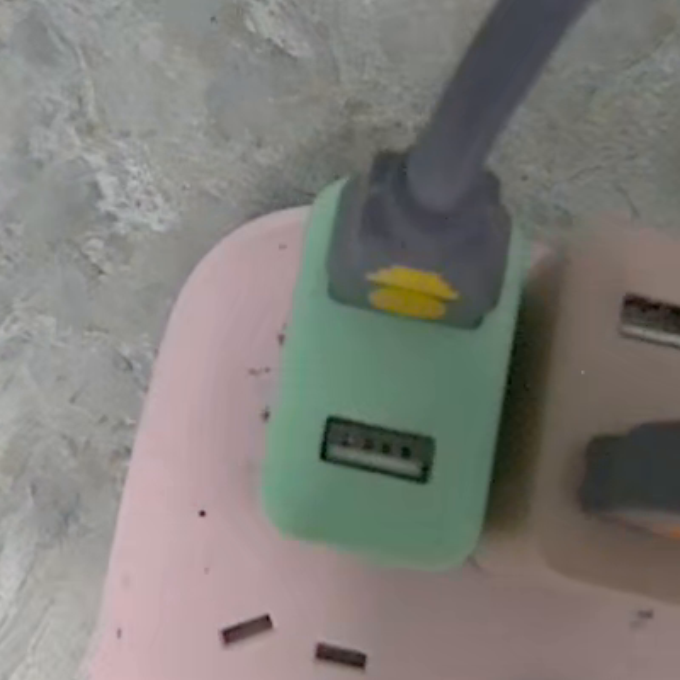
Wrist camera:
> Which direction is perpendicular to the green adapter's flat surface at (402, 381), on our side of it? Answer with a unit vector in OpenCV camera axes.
x=0.08, y=-0.05, z=-1.00
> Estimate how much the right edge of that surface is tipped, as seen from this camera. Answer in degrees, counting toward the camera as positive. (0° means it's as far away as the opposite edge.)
-8
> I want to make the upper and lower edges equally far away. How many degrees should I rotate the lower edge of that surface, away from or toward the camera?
Turn it away from the camera by 1°
